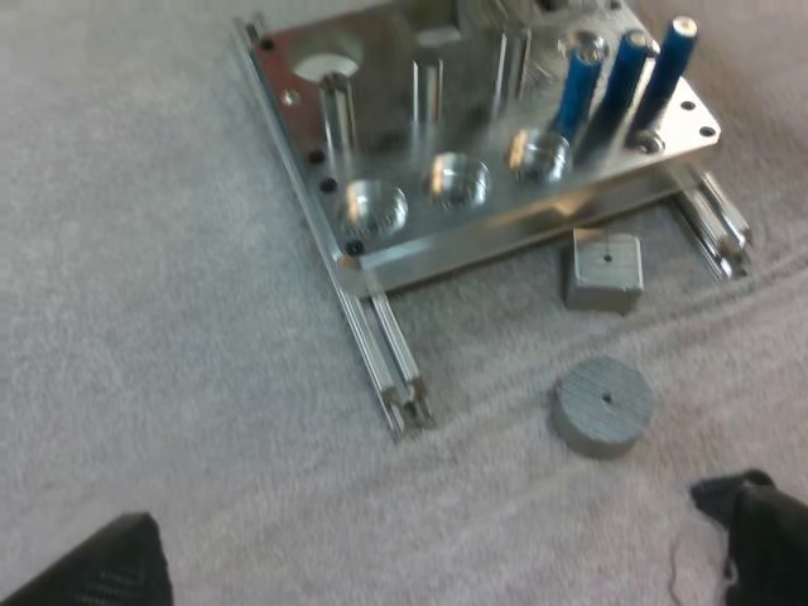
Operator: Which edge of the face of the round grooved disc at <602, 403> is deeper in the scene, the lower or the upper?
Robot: the upper edge
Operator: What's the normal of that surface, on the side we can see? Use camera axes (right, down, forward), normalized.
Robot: x=-0.02, y=-0.49, z=-0.87
